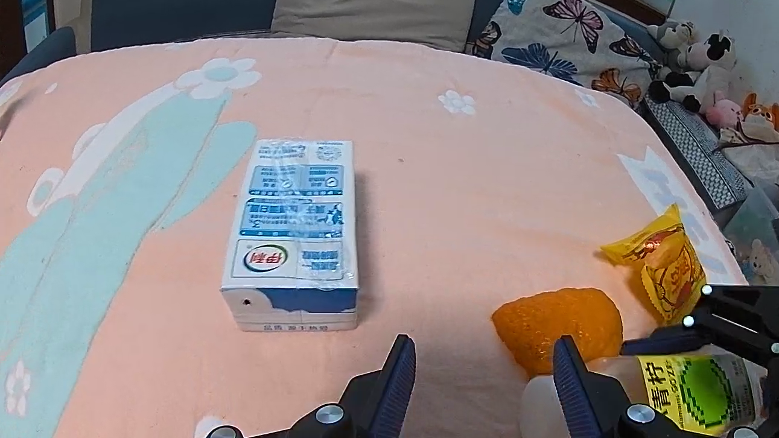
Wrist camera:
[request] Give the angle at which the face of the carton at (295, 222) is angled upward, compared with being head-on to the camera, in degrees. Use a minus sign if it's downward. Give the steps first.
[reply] Normal (right, down, forward): x=0.14, y=-0.67, z=-0.73
Result: 41
